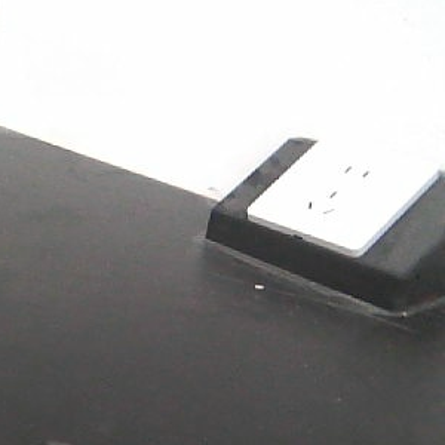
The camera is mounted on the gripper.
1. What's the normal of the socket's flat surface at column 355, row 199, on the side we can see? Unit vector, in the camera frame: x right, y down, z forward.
(-0.09, -0.77, -0.63)
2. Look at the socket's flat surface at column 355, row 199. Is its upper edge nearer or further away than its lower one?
Further away
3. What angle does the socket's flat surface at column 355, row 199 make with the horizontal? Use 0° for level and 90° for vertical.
26°
